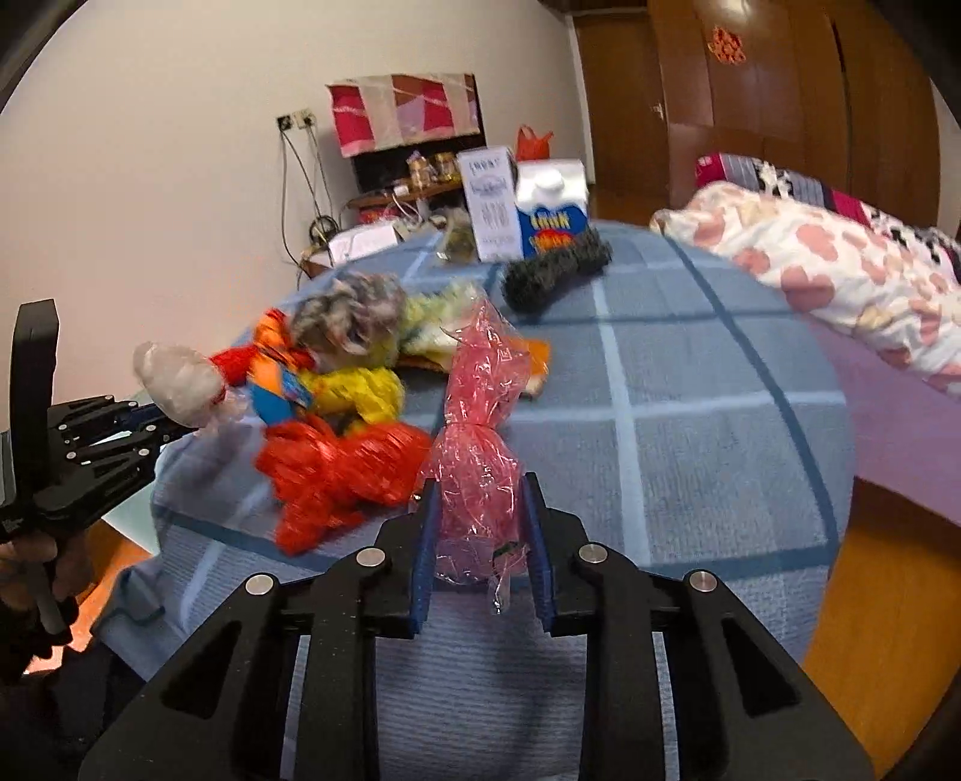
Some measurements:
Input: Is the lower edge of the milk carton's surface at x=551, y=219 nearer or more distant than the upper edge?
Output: more distant
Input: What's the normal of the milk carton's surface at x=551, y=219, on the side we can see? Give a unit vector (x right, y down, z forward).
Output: [-0.27, 0.64, -0.72]
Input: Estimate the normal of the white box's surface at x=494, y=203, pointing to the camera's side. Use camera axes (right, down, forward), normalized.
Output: [-0.22, 0.66, -0.72]
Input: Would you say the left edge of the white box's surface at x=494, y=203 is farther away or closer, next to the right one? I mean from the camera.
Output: farther away
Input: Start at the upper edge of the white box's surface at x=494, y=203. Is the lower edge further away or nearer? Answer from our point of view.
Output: further away
